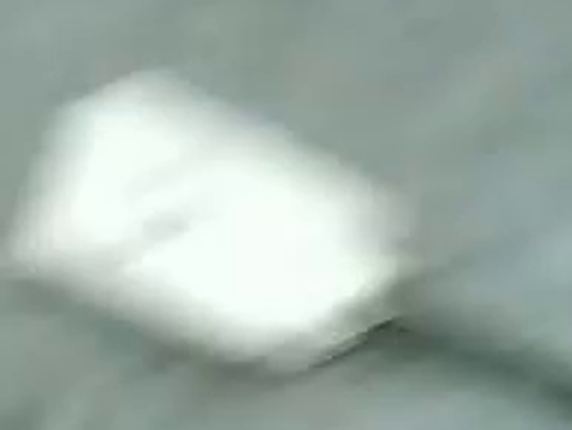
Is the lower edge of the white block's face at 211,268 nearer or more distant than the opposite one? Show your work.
Normal (right, down, forward): (-0.56, -0.19, -0.81)
Result: Nearer
